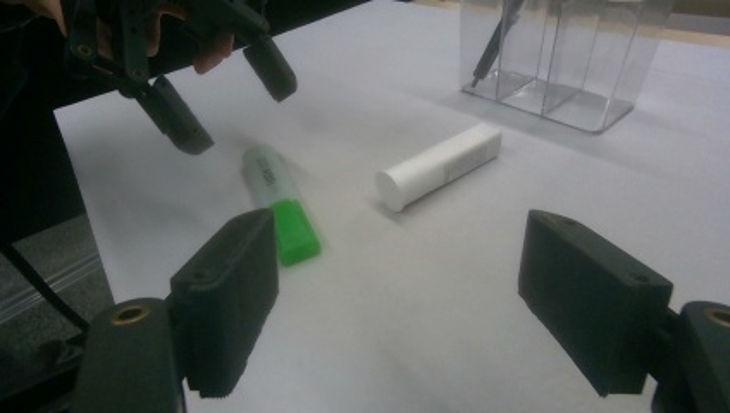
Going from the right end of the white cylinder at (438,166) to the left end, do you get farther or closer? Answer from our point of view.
Closer.
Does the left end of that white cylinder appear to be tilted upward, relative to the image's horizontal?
No.
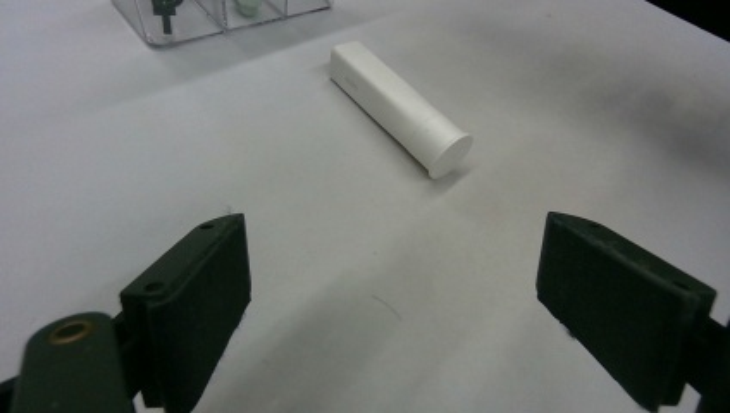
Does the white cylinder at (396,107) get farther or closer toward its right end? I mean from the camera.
Closer.
